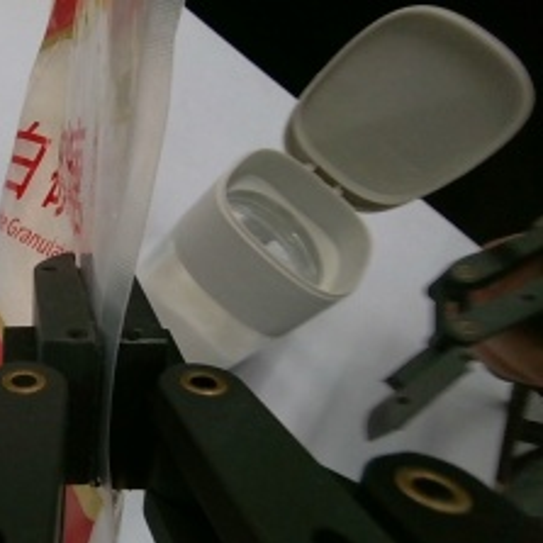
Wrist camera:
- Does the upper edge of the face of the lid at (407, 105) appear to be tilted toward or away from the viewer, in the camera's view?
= toward
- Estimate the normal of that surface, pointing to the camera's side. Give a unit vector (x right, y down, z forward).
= (-0.34, 0.45, -0.83)
